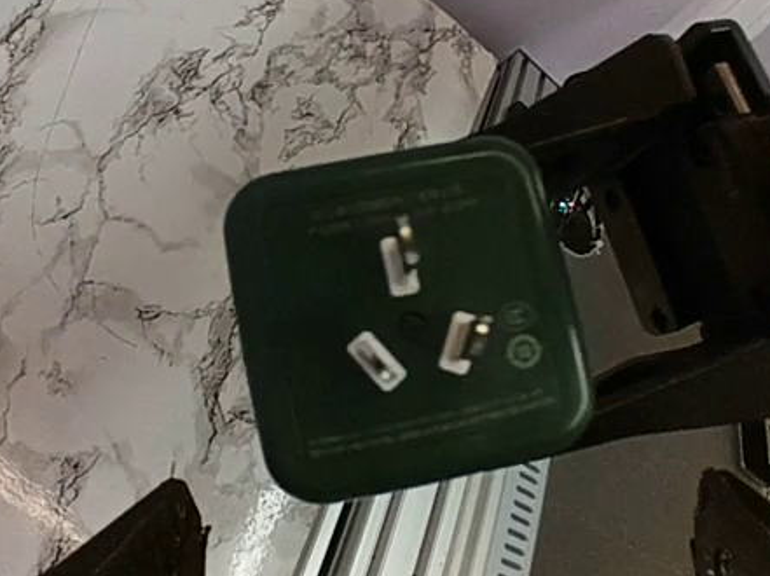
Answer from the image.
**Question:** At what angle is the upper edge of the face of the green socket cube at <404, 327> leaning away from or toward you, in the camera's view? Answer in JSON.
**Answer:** {"direction": "away", "degrees": 2}

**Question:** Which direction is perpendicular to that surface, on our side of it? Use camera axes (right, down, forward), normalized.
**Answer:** (-0.01, -0.10, -0.99)

